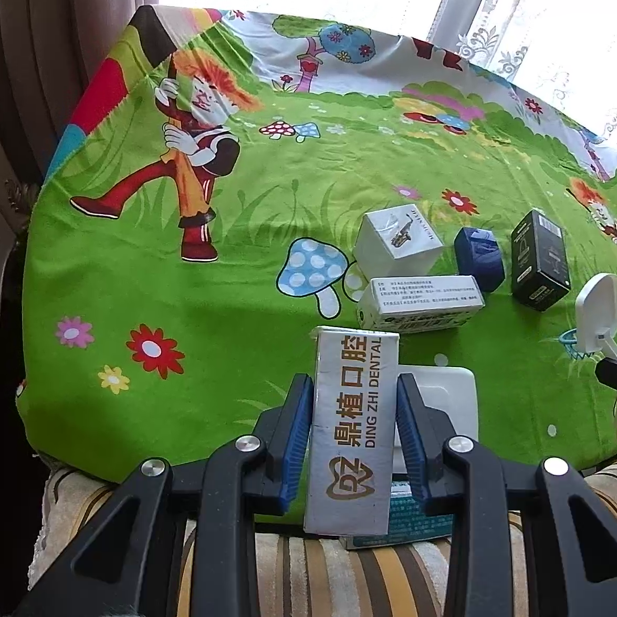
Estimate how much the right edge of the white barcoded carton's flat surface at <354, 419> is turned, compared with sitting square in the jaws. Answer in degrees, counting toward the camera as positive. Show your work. Normal (right, down, forward): x=-0.05, y=-0.32, z=-0.95
Line between the fingertips: x=0.99, y=0.01, z=-0.12
Result: -3
